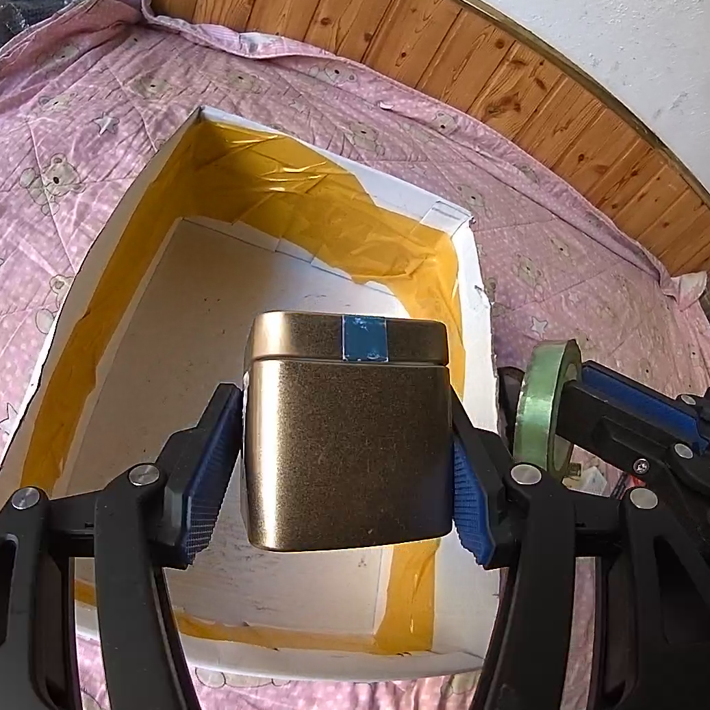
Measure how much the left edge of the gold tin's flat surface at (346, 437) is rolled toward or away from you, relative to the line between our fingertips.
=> 13 deg toward
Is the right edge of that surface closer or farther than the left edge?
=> farther
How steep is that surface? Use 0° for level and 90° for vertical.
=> 18 deg
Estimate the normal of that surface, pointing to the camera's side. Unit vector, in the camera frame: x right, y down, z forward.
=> x=0.28, y=-0.15, z=-0.95
